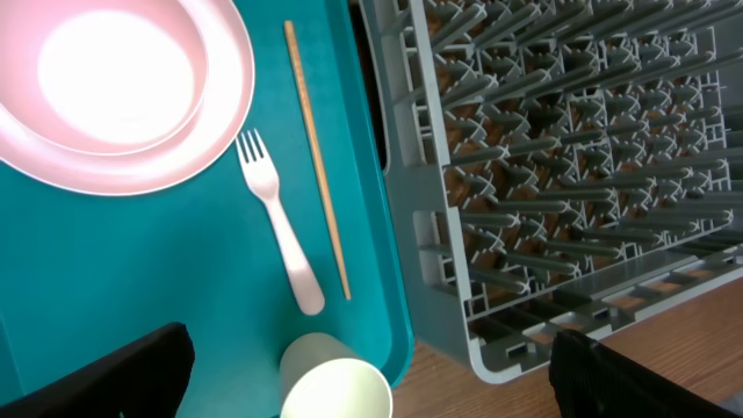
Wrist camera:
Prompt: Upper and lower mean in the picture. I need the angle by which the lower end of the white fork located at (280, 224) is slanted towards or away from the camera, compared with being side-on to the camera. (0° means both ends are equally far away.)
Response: 5 degrees away from the camera

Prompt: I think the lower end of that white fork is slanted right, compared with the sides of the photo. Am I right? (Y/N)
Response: Y

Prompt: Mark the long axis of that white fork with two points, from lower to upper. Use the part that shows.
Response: (316, 314) and (244, 131)

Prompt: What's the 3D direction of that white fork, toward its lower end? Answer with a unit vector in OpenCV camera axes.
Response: (0.33, 0.93, 0.13)

